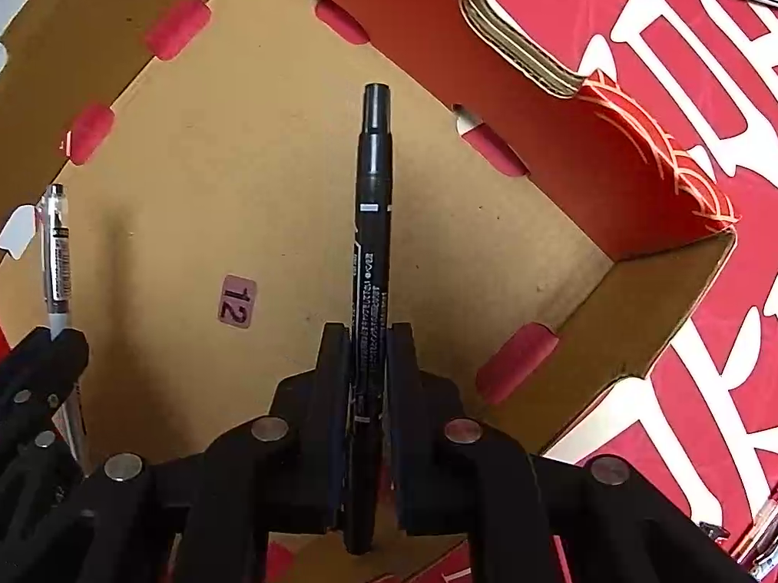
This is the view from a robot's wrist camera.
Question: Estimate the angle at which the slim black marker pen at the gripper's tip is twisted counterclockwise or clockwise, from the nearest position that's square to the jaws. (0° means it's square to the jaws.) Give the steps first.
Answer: Ends: upper (375, 83); lower (363, 553)
Axis, lower to upper (right, down, forward): (0.03, -0.99, -0.13)
Fingers: (-0.04, -0.41, 0.91)
Result: 1° CW.

